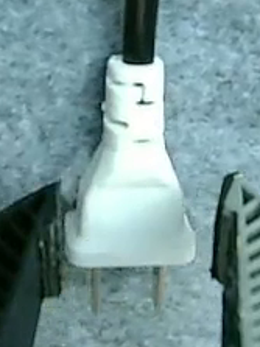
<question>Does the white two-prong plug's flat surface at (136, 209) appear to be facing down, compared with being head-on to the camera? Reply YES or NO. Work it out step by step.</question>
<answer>Normal (right, down, forward): x=0.04, y=0.36, z=-0.93
Result: YES</answer>
